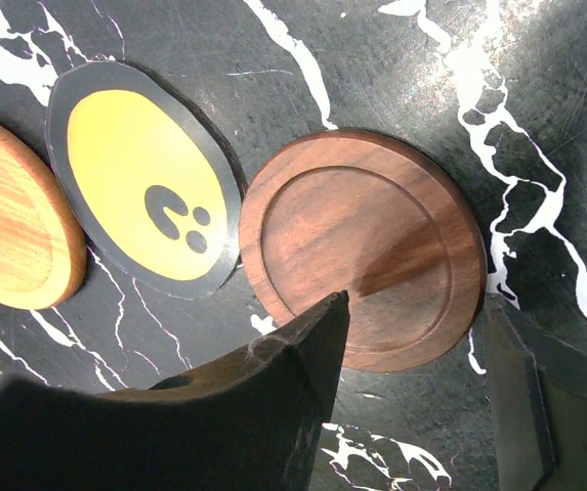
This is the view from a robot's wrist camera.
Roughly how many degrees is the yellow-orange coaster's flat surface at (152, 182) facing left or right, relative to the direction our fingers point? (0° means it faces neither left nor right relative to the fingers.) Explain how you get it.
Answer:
Normal (right, down, forward): [-0.50, 0.38, -0.78]
Fingers: [0.18, -0.76, 0.62]
Result: 16 degrees left.
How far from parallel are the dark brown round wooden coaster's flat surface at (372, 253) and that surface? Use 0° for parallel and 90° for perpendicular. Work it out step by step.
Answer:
Normal (right, down, forward): [-0.50, 0.38, -0.78]
Other normal: [-0.50, 0.38, -0.78]
Result: 0 degrees.
